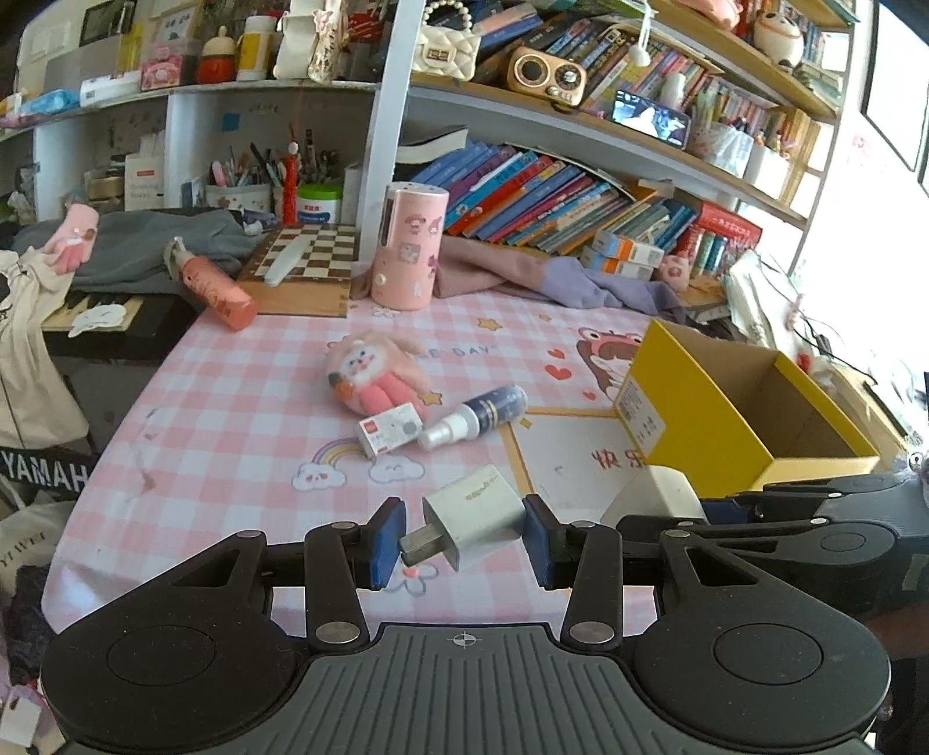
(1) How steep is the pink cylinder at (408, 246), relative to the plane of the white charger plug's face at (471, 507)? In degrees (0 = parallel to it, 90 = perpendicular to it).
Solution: 79 degrees
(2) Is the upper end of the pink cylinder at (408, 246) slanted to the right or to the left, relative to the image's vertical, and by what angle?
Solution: 8 degrees right
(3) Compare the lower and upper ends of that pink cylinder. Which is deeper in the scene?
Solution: lower
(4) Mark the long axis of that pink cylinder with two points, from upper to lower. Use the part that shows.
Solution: (417, 183) and (400, 310)
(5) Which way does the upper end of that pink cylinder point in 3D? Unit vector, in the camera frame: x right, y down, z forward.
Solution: (0.17, -0.82, -0.54)
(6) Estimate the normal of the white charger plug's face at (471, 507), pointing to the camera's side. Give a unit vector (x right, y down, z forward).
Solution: (0.05, -0.74, -0.67)
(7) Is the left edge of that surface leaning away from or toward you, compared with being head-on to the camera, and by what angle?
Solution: 4 degrees toward
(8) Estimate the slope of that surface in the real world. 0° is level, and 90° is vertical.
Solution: 12 degrees
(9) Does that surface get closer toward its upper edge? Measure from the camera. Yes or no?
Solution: no
